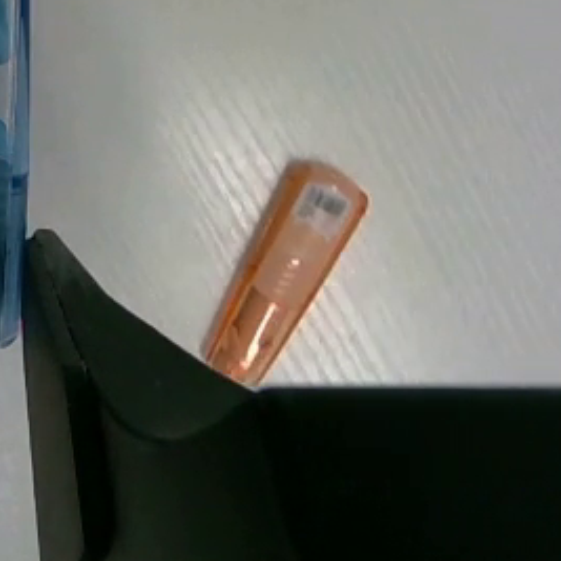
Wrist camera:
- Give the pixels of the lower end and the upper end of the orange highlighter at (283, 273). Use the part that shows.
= (224, 374) and (341, 172)
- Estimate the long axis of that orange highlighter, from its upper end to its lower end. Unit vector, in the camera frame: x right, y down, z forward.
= [-0.49, 0.85, 0.18]
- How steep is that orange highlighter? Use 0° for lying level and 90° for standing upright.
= 3 degrees
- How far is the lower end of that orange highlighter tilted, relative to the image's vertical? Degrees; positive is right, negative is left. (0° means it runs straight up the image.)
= -30
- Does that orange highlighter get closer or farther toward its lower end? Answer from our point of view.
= Farther
